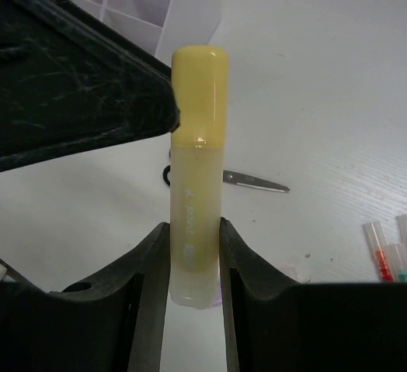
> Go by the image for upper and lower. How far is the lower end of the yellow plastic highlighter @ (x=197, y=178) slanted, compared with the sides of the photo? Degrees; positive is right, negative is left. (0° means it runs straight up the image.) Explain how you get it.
Ends: lower (x=193, y=308); upper (x=202, y=45)
Result: -2
